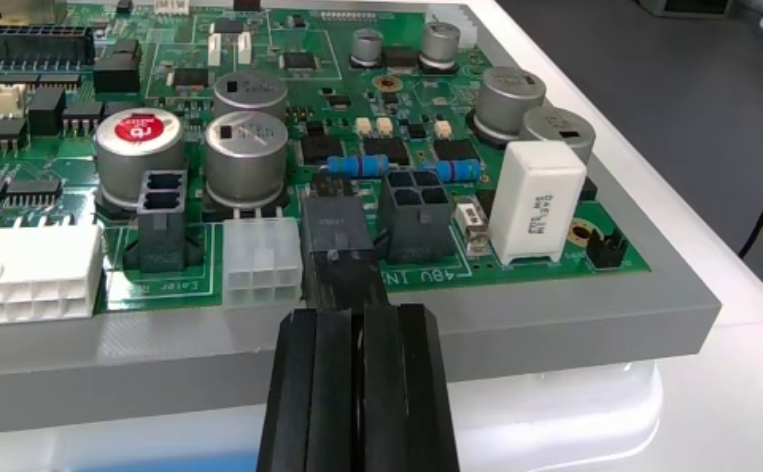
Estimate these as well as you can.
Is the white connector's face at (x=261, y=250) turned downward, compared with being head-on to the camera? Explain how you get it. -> Normal (right, down, forward): [0.08, -0.72, -0.69]
Result: No.
